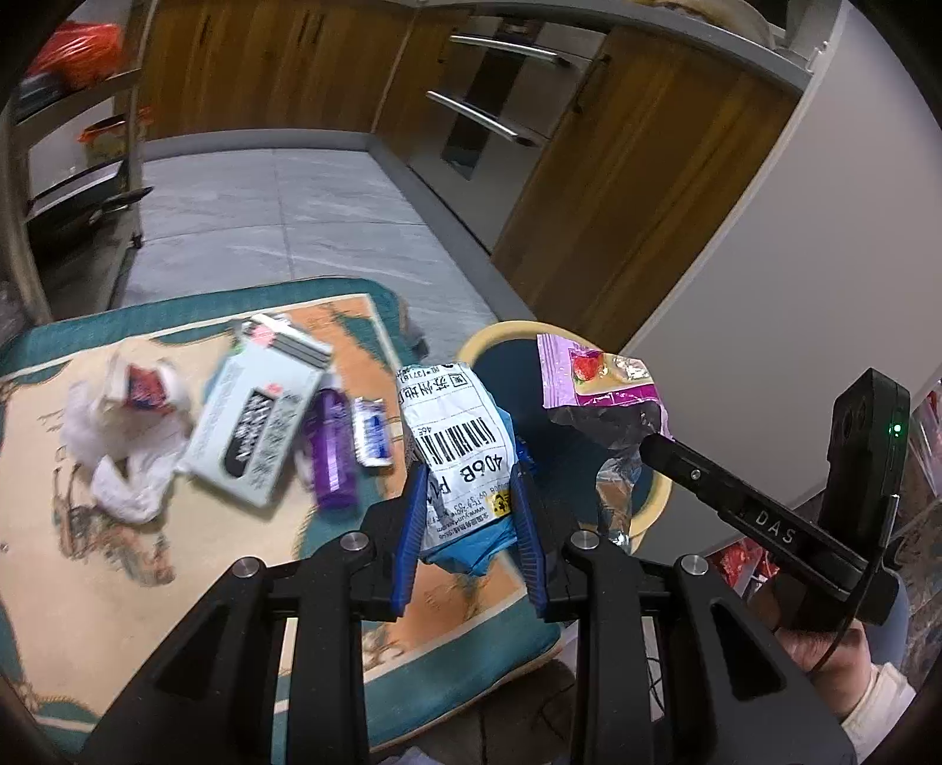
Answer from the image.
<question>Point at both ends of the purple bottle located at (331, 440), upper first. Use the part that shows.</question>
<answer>(327, 372) and (338, 508)</answer>
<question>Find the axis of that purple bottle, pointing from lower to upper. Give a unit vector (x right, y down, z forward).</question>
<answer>(-0.25, -0.81, 0.53)</answer>
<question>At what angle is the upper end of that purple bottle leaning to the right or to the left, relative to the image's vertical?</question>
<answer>To the left by 4°.</answer>
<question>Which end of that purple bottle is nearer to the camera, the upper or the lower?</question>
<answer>The lower end.</answer>
